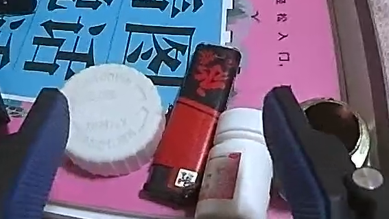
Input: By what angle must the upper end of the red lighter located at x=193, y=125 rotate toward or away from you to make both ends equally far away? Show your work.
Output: Ends: upper x=220, y=44; lower x=165, y=206
Axis, lower to upper (right, down, forward): x=0.28, y=-0.85, z=0.45
Result: Turn it 25° toward me
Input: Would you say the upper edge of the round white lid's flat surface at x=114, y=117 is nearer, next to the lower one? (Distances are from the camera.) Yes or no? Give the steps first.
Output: Normal (right, down, forward): x=-0.02, y=-0.45, z=-0.89
Result: No
